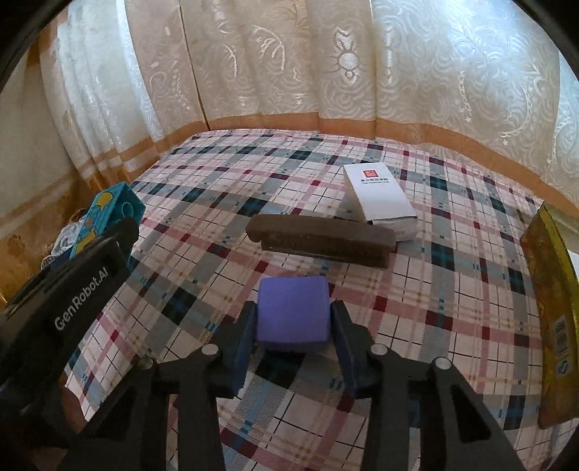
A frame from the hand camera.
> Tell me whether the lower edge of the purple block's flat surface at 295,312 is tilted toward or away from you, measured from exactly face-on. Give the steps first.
Normal (right, down, forward): (-0.11, -0.62, -0.77)
Result: Toward me.
